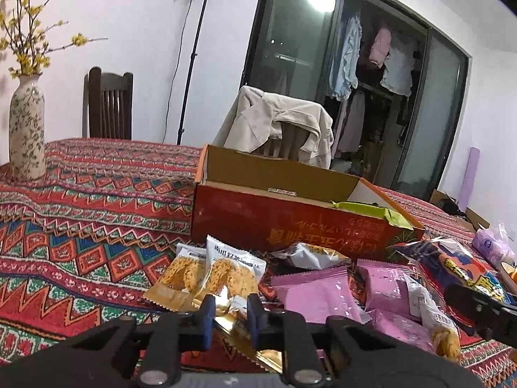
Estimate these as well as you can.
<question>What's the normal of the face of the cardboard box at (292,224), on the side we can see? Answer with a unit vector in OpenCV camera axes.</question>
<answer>(0.12, 0.41, -0.90)</answer>
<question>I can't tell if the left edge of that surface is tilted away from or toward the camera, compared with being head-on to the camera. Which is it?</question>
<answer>toward the camera</answer>
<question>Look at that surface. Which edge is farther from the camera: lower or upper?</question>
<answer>the lower edge</answer>
